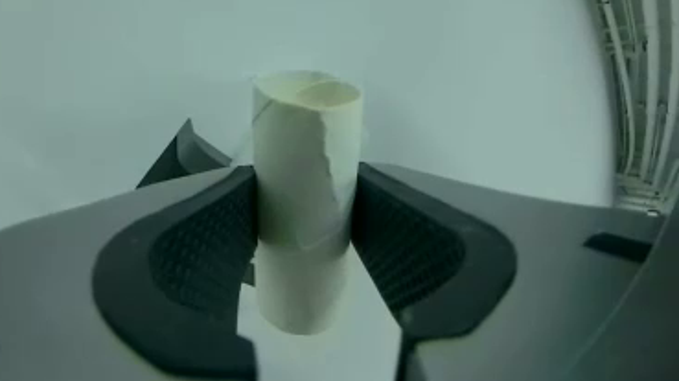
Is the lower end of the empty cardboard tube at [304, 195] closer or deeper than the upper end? Deeper
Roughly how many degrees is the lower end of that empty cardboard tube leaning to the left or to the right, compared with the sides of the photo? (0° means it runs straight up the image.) 3° left
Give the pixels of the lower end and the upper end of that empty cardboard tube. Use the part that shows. [296, 334] and [310, 71]
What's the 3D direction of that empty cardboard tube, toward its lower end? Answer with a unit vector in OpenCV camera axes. x=-0.09, y=0.77, z=0.63
